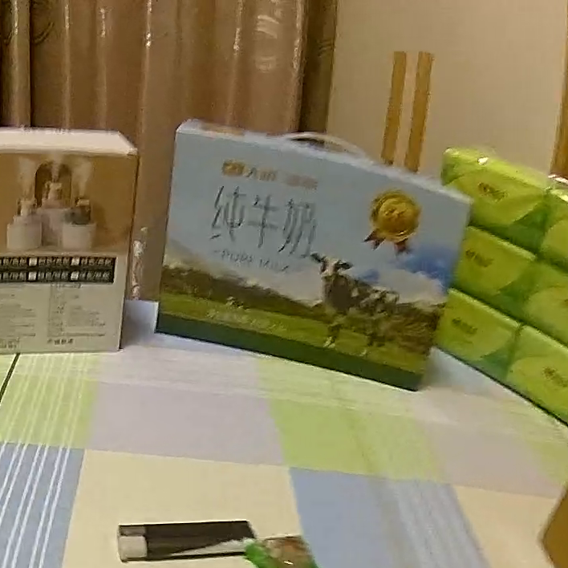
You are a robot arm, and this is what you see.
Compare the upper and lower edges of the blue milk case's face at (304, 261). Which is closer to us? Upper
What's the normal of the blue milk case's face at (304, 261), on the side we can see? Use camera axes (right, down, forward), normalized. (0.06, 0.29, -0.96)
